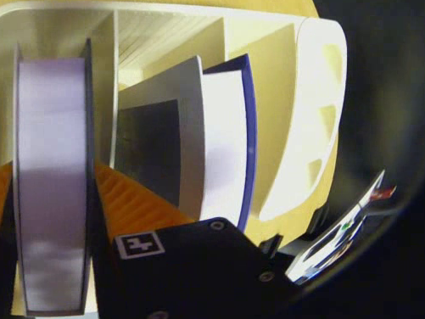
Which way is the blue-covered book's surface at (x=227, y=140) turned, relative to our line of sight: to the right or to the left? Right.
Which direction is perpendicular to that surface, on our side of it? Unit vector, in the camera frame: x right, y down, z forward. x=0.49, y=0.17, z=-0.85
